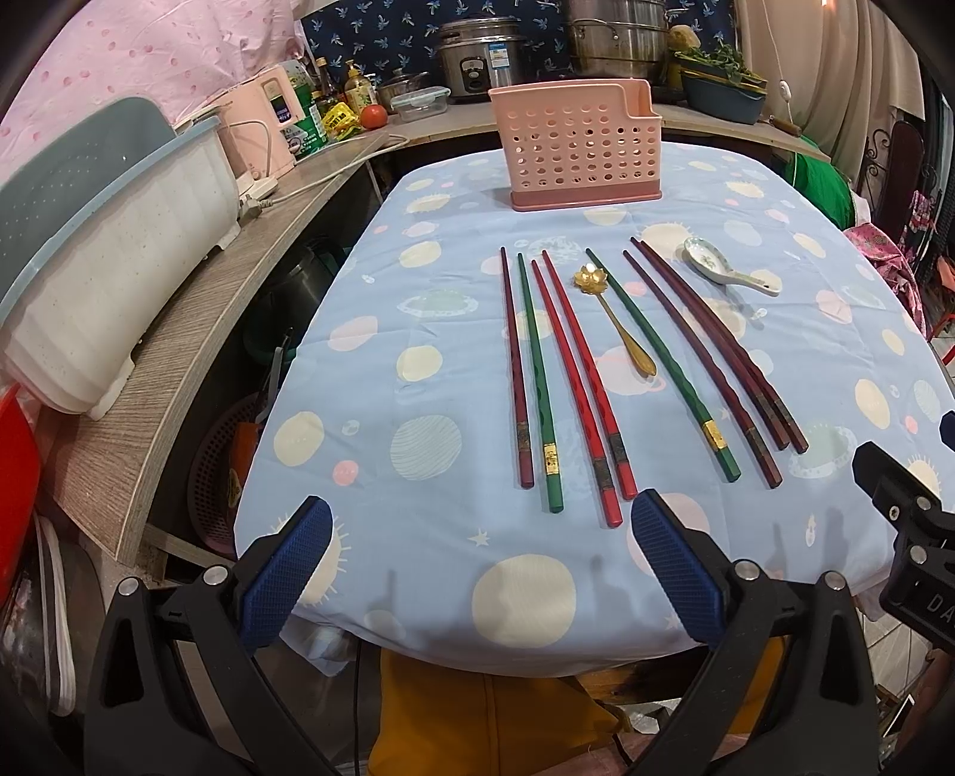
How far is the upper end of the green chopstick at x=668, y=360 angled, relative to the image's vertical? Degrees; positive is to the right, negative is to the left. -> -33
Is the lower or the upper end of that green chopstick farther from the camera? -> Upper.
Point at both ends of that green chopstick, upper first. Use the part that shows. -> x=586, y=249 and x=735, y=480
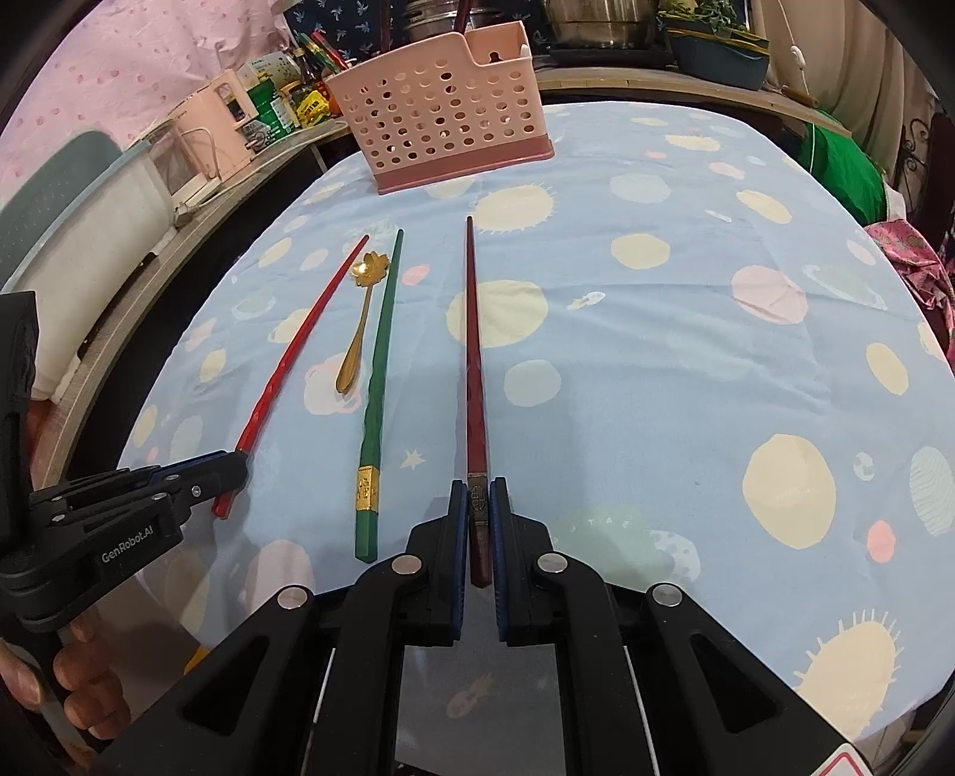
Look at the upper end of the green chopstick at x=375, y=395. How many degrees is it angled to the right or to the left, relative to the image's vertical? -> 6° right.
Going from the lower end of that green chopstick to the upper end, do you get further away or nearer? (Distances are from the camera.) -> Further away.
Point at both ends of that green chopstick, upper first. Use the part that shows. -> x=401, y=229 and x=365, y=563
